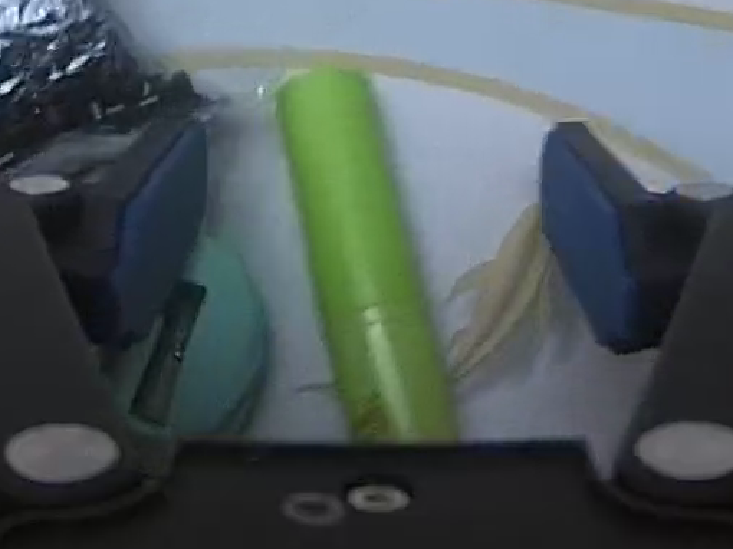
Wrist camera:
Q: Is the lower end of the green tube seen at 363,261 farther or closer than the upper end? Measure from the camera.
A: closer
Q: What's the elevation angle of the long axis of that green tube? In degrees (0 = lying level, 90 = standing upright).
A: 1 degree
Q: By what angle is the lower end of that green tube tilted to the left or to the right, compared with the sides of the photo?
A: 14 degrees right
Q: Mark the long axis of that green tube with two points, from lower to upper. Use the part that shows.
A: 410,450 and 317,70
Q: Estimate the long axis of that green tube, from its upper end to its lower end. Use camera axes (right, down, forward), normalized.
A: x=0.23, y=0.95, z=-0.19
